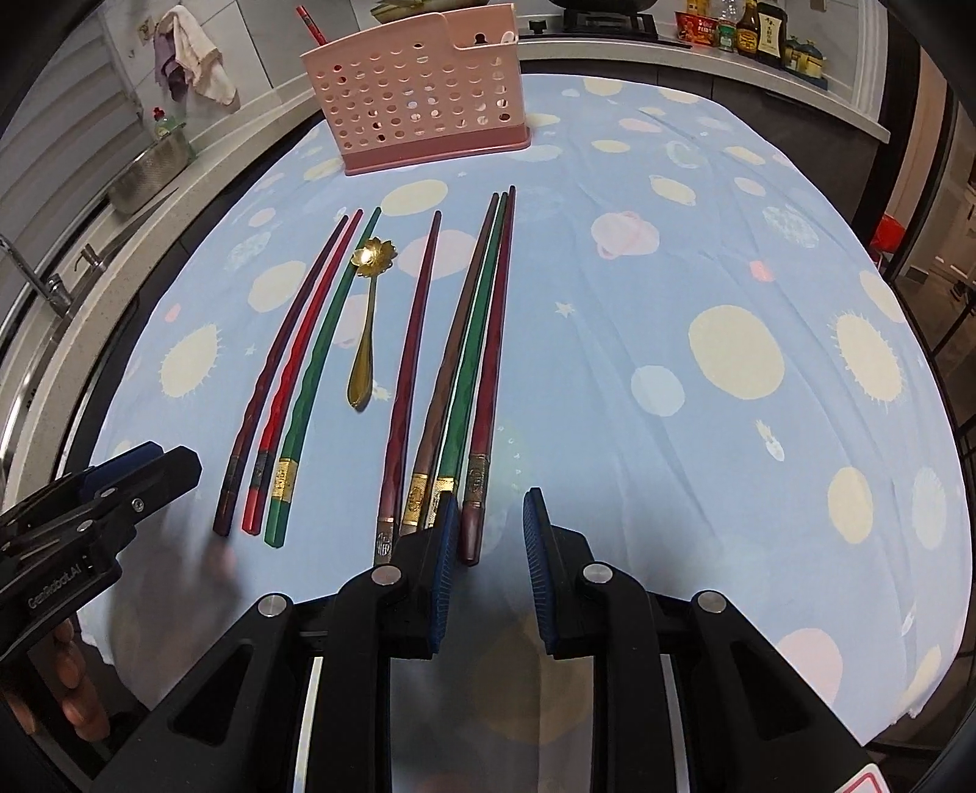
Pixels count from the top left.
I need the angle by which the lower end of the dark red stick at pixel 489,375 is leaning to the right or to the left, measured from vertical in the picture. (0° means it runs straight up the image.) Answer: left by 7 degrees
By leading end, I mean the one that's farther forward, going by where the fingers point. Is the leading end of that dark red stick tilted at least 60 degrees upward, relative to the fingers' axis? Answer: no
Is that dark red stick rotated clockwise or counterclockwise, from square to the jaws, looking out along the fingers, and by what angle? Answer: CW by 8 degrees
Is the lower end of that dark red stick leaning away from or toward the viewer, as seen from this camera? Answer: toward
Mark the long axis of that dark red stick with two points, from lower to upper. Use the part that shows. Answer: 467,565 and 512,186
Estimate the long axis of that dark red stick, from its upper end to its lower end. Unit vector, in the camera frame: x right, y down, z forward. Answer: (-0.10, 0.86, -0.50)
